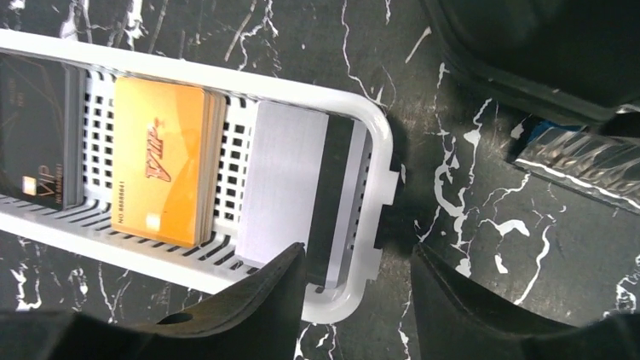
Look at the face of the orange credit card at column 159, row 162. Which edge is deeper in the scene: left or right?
left
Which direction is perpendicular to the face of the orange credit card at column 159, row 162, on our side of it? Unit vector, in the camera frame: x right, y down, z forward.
[-0.30, 0.11, -0.95]
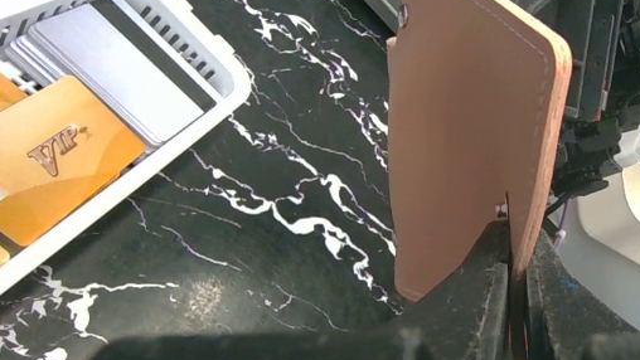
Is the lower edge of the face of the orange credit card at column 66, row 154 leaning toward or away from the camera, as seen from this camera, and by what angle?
23 deg toward
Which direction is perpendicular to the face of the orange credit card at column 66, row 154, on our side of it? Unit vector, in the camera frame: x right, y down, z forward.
[0.66, -0.34, -0.67]
